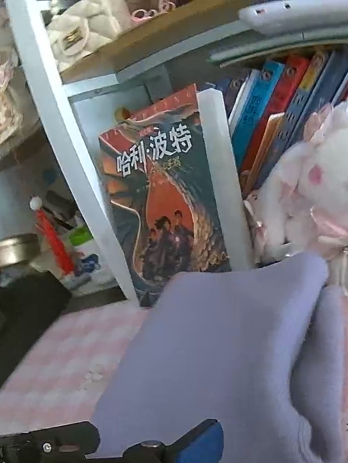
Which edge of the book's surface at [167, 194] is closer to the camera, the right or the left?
Right.
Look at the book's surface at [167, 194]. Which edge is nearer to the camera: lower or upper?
Upper.
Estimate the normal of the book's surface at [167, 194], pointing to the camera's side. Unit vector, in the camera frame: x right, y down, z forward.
x=-0.68, y=0.23, z=-0.70
